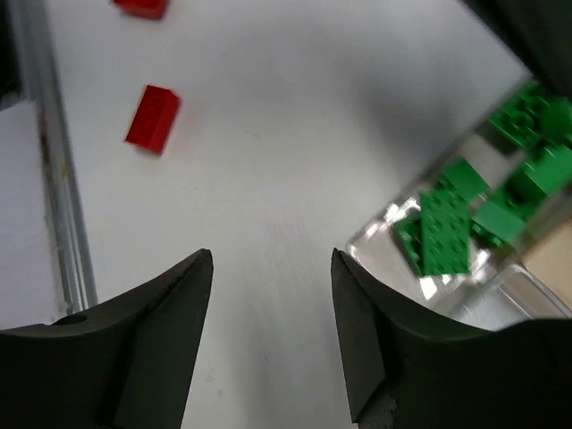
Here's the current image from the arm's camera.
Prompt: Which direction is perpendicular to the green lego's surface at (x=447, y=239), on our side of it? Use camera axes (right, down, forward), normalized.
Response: (0.03, 0.13, -0.99)

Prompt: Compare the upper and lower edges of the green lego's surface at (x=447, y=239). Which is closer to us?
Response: the upper edge

